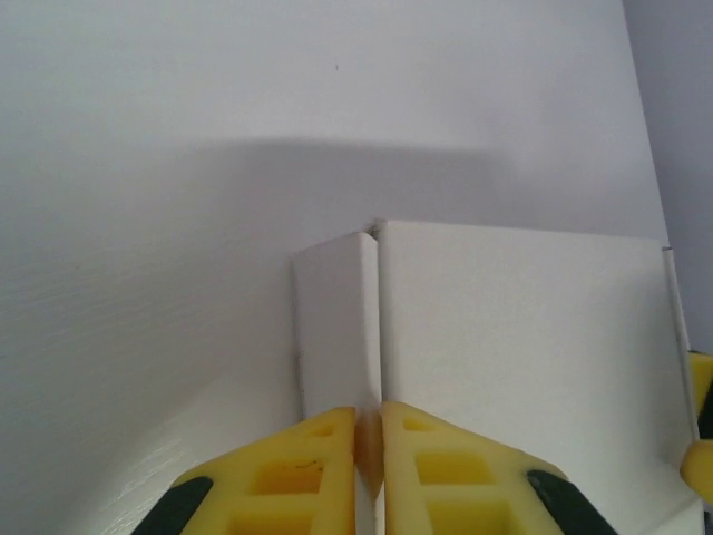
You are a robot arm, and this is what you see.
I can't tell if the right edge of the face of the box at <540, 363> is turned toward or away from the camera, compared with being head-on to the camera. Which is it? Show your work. Normal (right, down, forward): (0.54, -0.11, -0.83)
Result: Away
